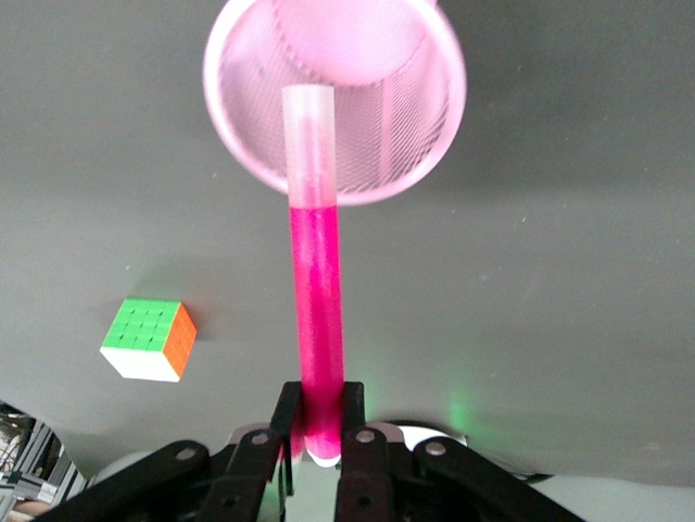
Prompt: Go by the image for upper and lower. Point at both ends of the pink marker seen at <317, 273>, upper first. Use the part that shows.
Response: <309, 83> and <326, 466>

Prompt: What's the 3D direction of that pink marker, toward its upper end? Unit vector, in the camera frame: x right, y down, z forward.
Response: (-0.02, -0.96, -0.28)

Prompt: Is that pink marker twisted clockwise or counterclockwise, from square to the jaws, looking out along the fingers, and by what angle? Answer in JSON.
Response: {"direction": "none", "degrees": 0}

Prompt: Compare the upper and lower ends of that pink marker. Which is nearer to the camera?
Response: The upper end.

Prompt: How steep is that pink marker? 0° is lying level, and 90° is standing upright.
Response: 33 degrees.

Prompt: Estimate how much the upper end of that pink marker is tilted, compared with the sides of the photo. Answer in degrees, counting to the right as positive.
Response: -3

